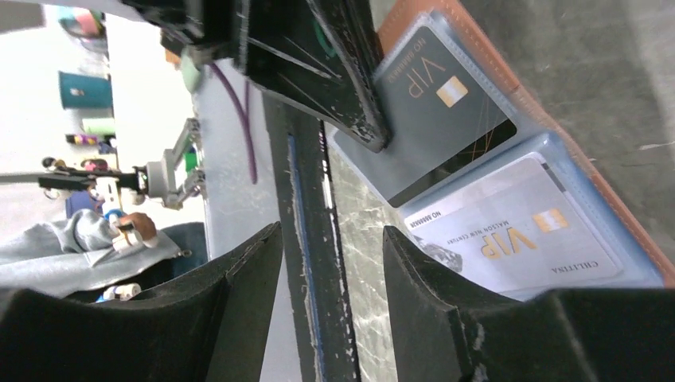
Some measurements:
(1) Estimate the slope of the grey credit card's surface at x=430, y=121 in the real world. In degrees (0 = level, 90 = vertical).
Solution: 31 degrees
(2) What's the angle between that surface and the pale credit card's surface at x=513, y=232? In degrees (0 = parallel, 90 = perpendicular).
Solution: 3 degrees
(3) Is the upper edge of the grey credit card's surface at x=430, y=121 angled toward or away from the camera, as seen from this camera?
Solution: toward
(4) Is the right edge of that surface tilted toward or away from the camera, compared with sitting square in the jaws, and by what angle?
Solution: toward by 37 degrees
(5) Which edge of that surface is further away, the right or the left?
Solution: left
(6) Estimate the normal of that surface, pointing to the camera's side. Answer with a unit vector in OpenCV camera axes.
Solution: x=-0.61, y=0.52, z=-0.59
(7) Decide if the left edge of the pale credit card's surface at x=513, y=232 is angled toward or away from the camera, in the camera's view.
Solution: away
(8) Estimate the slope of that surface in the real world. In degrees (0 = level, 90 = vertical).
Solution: 30 degrees
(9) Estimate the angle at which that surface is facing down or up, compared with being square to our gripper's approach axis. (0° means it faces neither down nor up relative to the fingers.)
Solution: up by 8 degrees
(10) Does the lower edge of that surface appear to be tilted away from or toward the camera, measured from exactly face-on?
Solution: away
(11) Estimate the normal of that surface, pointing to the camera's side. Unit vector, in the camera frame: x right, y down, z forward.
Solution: x=-0.65, y=0.52, z=-0.56
